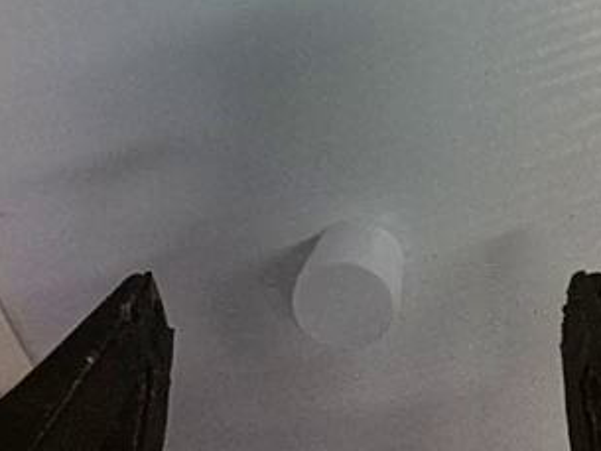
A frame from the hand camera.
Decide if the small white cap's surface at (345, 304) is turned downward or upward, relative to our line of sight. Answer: down
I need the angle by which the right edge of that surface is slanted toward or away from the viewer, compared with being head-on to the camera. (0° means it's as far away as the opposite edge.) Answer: toward by 7°
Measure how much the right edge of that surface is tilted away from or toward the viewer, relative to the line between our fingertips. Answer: toward by 4°
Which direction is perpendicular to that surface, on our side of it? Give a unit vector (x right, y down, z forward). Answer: x=-0.19, y=0.24, z=-0.95
